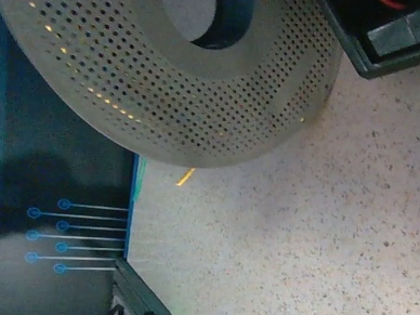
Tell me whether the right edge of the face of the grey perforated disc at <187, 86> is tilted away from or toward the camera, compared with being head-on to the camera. Away from the camera
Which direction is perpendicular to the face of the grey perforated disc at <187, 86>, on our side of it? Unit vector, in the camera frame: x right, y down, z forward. (0.35, 0.23, -0.91)
